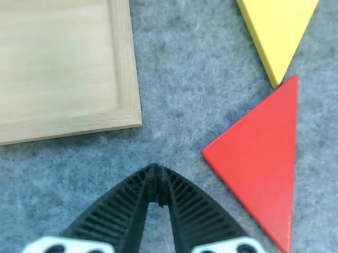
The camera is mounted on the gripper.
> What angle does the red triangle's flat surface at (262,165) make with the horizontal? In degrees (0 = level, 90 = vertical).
1 degree.
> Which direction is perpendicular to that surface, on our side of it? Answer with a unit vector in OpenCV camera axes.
(-0.07, -0.16, -0.98)
